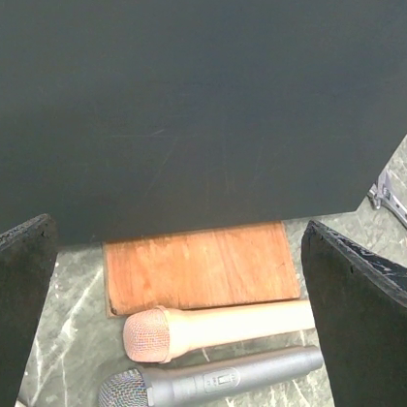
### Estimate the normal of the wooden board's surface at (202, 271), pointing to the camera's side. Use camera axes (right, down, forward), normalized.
[0.42, -0.38, -0.82]

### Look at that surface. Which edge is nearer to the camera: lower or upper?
the lower edge

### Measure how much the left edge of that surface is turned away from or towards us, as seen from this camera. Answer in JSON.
{"direction": "towards", "degrees": 26}

